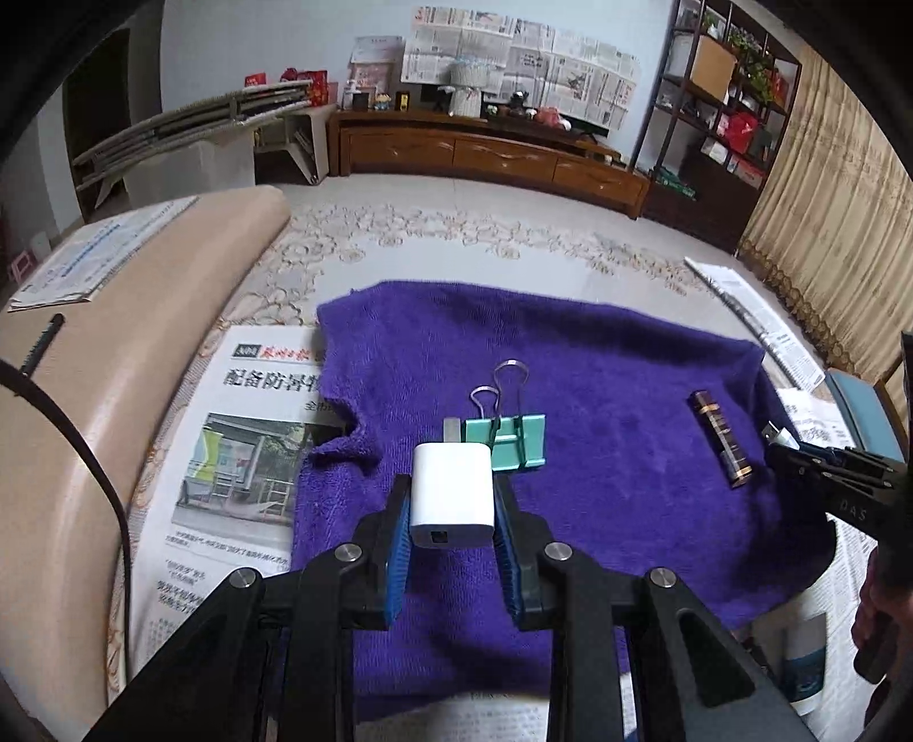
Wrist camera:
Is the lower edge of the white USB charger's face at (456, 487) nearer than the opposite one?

Yes.

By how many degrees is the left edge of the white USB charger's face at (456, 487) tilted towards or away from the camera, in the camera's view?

1 deg towards.

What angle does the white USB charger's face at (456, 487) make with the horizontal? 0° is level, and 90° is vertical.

6 deg.

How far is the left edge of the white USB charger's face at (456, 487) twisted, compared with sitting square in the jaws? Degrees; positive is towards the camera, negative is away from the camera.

-1

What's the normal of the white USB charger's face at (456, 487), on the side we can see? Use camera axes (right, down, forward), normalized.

(0.01, -0.72, -0.69)

